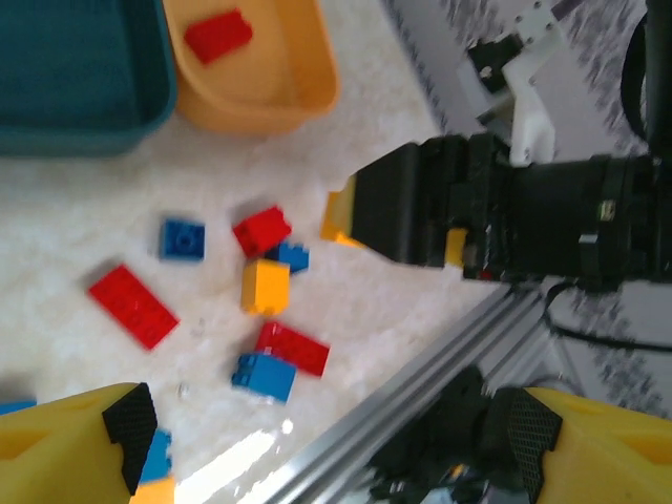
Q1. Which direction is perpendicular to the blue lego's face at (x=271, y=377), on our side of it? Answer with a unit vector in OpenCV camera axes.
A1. [0.56, -0.21, -0.80]

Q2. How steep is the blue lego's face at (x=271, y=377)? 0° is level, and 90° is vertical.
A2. 1 degree

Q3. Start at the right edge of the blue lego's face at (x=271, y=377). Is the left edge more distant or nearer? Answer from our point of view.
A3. nearer

